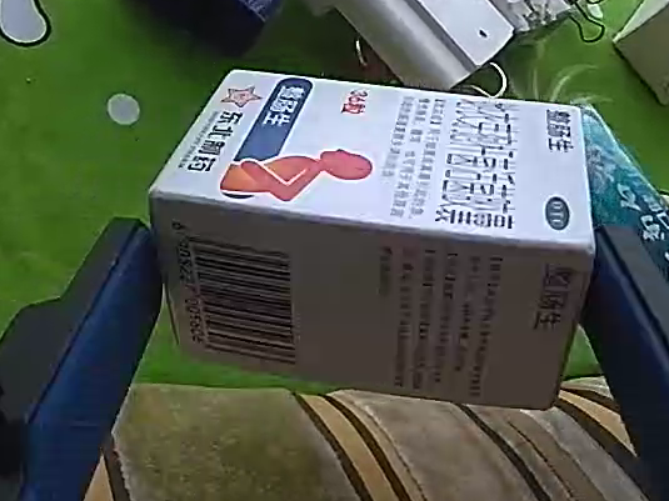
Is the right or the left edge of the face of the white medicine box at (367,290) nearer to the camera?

Right

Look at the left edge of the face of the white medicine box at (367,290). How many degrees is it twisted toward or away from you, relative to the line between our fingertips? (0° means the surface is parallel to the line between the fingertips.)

9° away

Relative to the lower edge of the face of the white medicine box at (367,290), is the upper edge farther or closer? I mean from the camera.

Closer

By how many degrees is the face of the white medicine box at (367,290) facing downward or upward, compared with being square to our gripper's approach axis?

8° down

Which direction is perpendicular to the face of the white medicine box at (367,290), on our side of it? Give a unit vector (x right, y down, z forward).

(-0.18, 0.63, -0.76)

